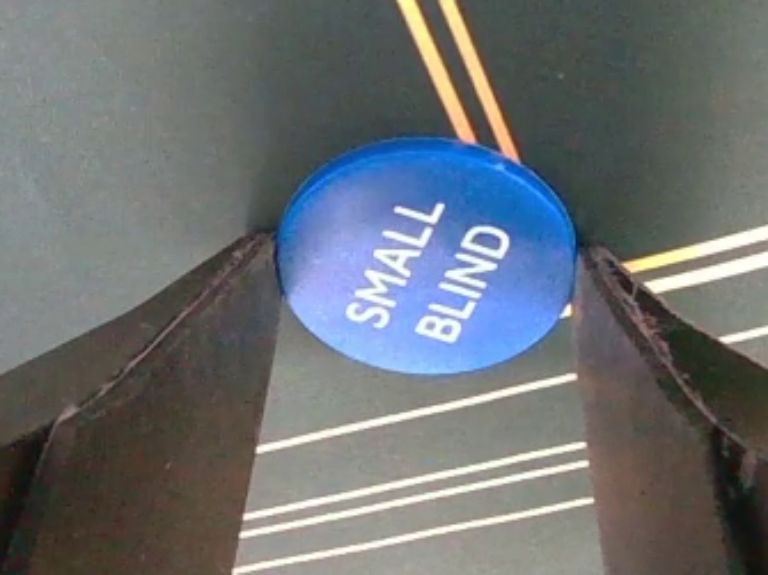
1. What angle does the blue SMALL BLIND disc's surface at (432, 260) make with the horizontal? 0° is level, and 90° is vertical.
2 degrees
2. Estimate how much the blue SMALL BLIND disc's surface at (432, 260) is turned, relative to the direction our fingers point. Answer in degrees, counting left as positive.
-1
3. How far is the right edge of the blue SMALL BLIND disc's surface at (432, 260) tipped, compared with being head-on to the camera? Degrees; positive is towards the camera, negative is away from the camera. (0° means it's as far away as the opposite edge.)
2
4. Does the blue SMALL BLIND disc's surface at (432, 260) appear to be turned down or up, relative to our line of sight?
down
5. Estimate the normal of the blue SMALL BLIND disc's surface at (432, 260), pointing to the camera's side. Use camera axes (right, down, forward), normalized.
(-0.06, 0.67, -0.74)
